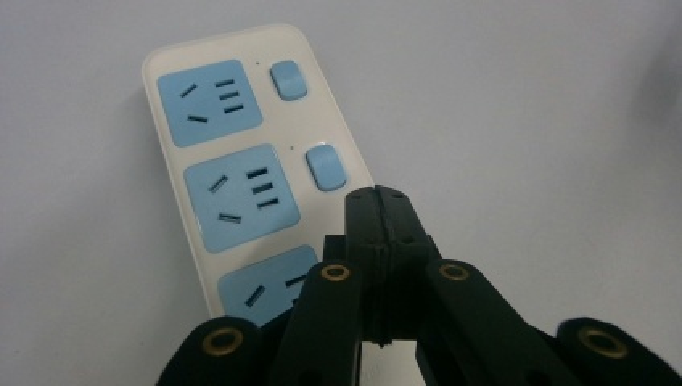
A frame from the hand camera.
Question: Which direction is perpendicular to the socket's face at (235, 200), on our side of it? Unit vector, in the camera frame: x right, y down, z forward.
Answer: (0.14, -0.31, -0.94)

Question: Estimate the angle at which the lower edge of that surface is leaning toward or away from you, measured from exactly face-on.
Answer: 17° toward.

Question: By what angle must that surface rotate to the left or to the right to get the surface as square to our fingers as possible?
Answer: Turn it 10° left.

